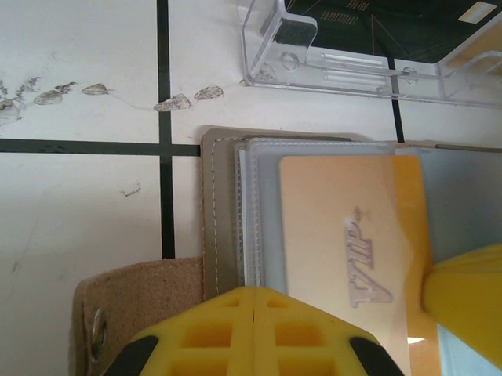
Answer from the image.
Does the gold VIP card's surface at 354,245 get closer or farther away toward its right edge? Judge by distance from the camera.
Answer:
Farther away
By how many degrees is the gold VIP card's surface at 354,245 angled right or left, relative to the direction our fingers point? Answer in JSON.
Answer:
{"direction": "right", "degrees": 17}
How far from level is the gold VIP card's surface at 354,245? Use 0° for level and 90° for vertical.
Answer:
6°
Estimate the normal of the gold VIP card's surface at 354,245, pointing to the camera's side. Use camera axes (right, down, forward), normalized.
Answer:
(0.24, -0.16, -0.96)
